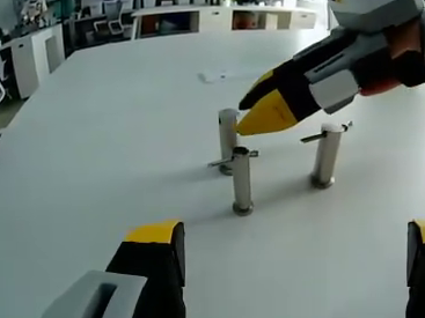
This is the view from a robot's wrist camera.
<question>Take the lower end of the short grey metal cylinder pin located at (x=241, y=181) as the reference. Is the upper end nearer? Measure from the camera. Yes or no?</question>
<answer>Yes</answer>
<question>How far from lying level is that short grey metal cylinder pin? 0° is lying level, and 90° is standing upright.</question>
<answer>89 deg</answer>
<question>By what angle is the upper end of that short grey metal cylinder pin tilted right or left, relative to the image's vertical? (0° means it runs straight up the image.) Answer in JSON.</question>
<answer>{"direction": "left", "degrees": 3}</answer>
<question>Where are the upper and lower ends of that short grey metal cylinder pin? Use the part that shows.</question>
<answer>(x=240, y=147) and (x=243, y=215)</answer>
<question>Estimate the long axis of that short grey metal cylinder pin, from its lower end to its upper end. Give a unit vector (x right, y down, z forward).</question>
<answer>x=-0.08, y=-0.78, z=-0.62</answer>
